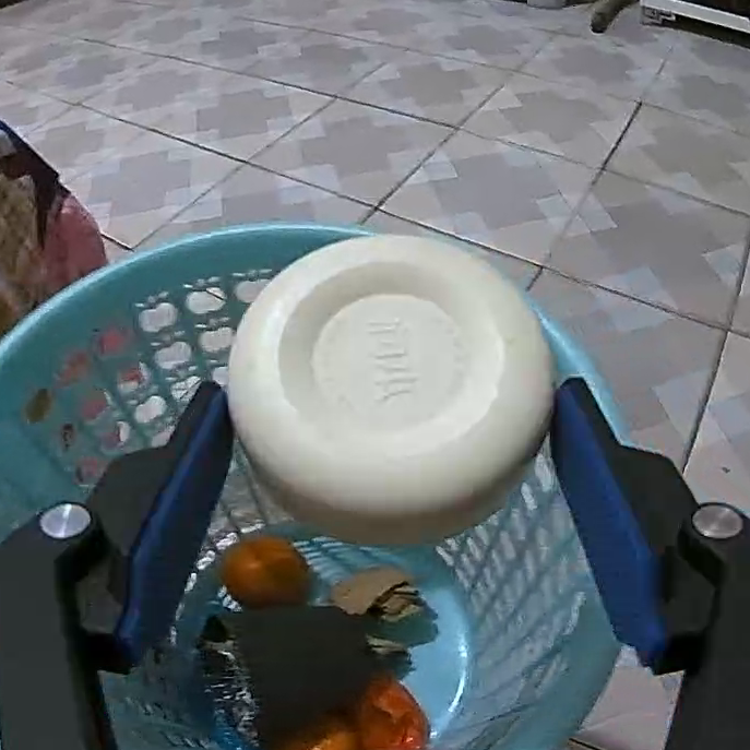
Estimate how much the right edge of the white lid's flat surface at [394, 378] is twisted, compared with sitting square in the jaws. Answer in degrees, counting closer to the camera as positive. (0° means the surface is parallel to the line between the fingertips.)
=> 0
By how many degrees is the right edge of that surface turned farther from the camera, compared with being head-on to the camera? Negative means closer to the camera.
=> 0
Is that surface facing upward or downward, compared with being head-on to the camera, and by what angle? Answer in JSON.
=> {"direction": "up", "degrees": 26}
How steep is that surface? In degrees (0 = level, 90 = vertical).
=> 13 degrees
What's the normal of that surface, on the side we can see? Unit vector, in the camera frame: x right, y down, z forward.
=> [-0.02, -0.44, -0.90]
